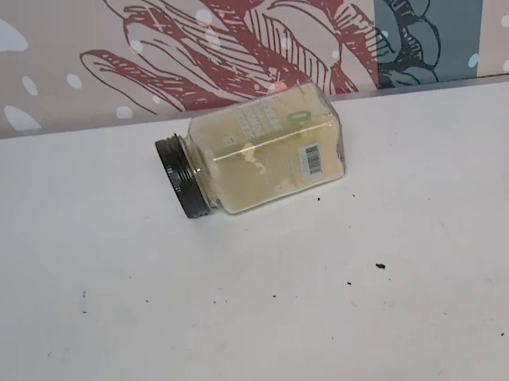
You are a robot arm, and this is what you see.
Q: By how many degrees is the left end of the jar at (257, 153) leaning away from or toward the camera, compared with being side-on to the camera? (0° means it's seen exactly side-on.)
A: Toward the camera by 7 deg
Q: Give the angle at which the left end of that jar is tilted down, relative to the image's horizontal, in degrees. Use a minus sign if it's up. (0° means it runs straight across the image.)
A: 20
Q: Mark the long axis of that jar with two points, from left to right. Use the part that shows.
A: (171, 184) and (339, 123)
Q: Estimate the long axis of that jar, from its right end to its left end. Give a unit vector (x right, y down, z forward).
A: [-0.93, 0.37, -0.09]
